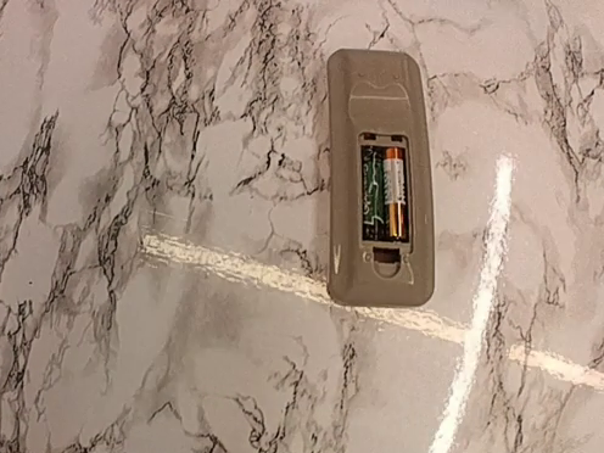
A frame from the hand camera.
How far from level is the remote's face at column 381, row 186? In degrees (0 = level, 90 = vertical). 1 degree
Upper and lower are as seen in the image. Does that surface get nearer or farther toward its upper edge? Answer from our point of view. farther
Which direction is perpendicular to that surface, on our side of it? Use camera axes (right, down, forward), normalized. [-0.01, -0.22, -0.98]
